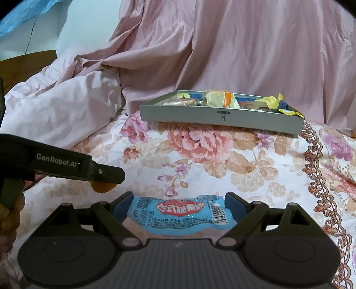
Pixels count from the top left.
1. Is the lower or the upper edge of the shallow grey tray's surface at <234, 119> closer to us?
The upper edge
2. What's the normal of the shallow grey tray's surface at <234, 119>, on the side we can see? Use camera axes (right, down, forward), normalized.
[-0.30, 0.52, -0.80]
